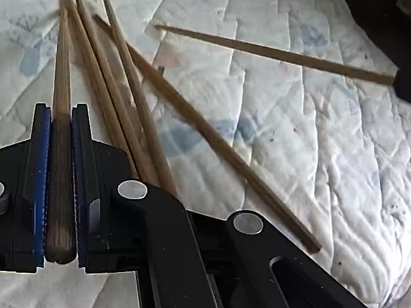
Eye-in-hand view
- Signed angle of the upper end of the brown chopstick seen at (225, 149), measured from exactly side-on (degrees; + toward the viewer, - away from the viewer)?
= -7
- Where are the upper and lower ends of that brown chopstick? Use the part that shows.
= (125, 47) and (319, 250)
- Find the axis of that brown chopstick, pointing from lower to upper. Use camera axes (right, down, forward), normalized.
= [-0.68, -0.72, 0.13]
